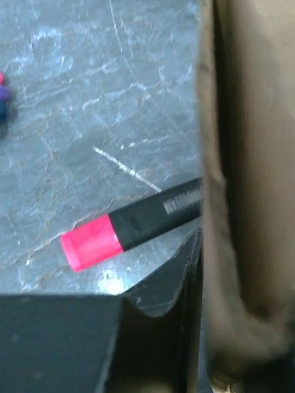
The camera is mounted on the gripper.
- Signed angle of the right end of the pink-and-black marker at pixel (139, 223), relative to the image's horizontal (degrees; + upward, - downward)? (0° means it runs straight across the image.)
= 25
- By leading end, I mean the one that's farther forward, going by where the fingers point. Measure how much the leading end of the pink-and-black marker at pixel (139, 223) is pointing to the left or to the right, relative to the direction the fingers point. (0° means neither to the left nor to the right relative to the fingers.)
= right by 63°
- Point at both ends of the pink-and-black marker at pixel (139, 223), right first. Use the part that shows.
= (206, 192) and (66, 256)
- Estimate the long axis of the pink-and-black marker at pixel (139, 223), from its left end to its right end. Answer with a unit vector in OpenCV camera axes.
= (0.91, -0.41, 0.02)
